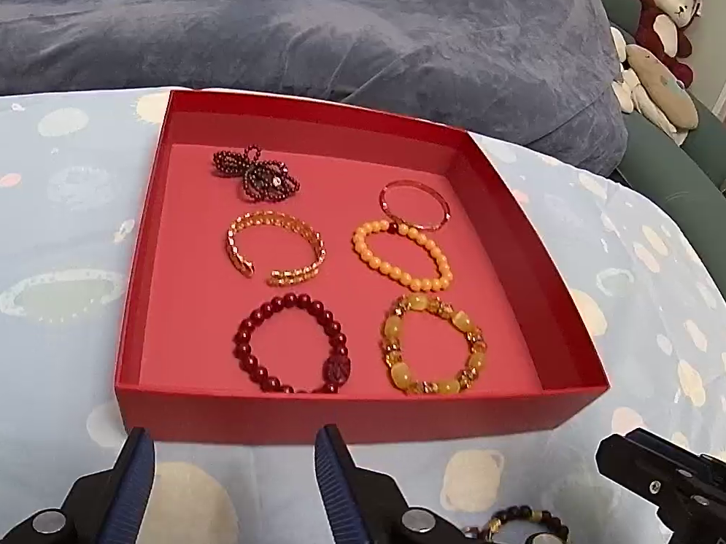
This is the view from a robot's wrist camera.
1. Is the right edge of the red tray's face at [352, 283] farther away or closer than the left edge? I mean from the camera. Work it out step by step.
Normal (right, down, forward): x=0.31, y=-0.67, z=-0.67
Result: farther away
